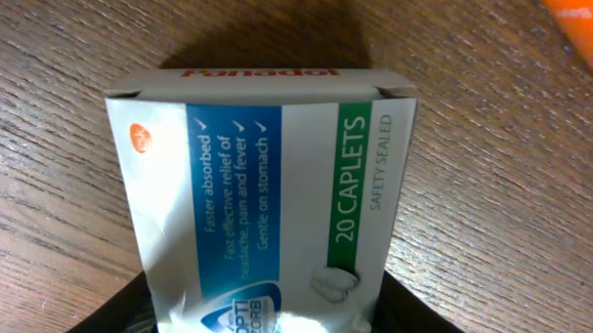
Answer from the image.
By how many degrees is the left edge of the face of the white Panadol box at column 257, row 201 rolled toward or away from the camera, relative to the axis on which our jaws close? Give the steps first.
Normal (right, down, forward): [0.10, 0.40, -0.91]
Line between the fingertips: [1.00, 0.01, 0.09]
Result: 1 deg toward the camera
